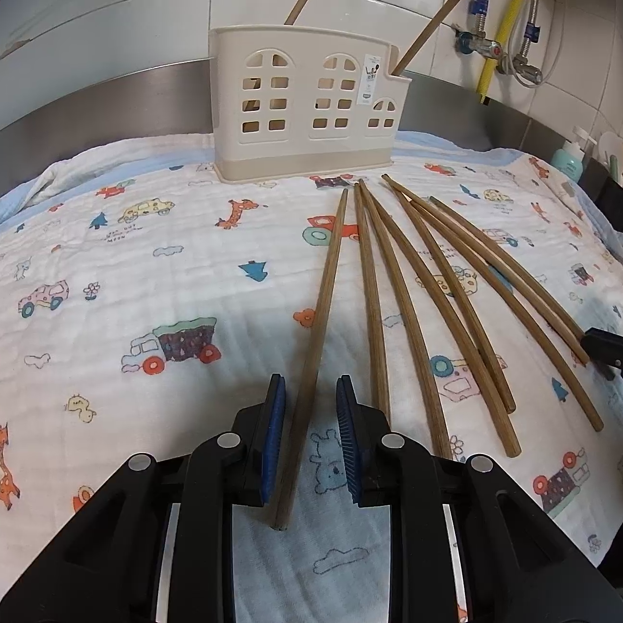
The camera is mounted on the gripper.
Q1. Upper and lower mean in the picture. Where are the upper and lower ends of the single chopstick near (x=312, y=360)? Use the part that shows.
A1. (x=344, y=188) and (x=278, y=530)

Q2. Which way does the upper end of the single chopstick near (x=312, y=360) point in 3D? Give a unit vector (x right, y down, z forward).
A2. (0.17, -0.77, 0.61)

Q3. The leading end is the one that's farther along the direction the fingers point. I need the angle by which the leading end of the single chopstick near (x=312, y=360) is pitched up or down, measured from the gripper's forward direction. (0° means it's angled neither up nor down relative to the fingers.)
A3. 36° up.

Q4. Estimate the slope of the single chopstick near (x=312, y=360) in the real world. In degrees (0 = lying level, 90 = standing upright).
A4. 1°.

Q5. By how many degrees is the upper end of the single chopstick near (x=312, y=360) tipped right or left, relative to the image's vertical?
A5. 11° right.

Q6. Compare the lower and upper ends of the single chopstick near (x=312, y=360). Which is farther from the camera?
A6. The upper end.

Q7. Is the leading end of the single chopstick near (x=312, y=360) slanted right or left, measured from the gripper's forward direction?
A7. Right.

